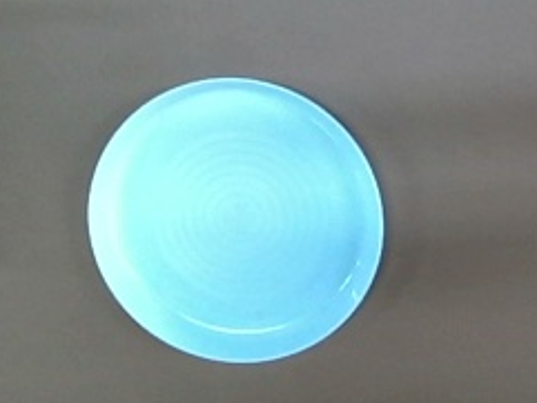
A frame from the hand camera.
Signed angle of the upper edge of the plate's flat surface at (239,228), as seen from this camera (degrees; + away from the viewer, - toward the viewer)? -17
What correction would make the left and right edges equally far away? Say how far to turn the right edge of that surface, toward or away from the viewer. Turn it away from the viewer by 11 degrees.
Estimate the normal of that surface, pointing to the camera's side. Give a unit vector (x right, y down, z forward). [-0.15, 0.26, -0.95]
